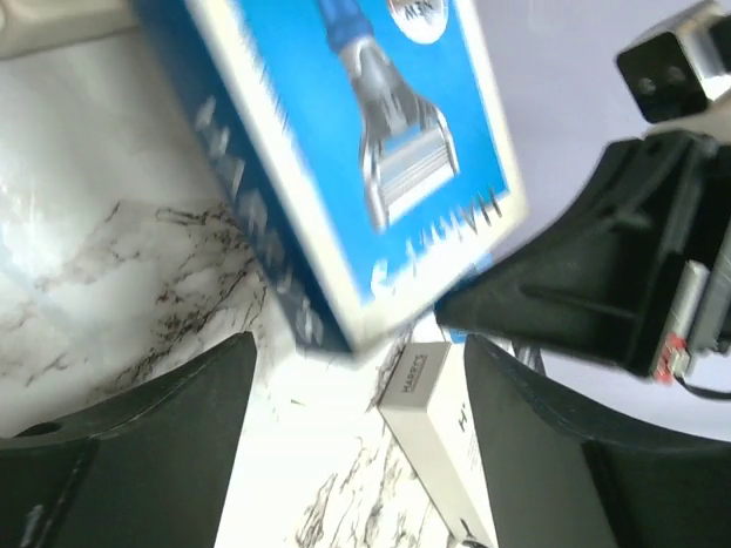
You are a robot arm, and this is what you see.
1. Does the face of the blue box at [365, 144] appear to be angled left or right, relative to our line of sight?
right
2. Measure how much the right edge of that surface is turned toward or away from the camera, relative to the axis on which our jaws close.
41 degrees away from the camera
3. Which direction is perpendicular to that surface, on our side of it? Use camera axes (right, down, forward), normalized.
[0.63, 0.02, -0.77]
